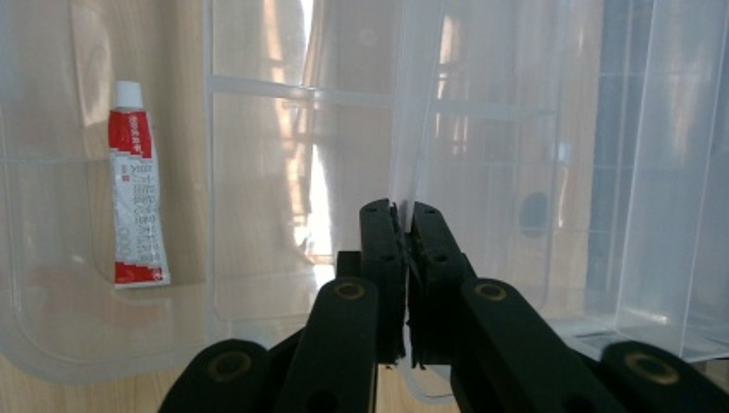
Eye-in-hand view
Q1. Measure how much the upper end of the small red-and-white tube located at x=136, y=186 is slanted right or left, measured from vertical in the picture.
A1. 4° left

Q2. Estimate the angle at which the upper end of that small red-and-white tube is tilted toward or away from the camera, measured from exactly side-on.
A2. 6° toward

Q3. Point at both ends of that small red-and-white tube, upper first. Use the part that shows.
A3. x=129, y=81 and x=142, y=287

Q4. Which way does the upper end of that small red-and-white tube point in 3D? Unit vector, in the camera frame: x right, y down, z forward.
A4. x=0.03, y=-0.99, z=-0.15

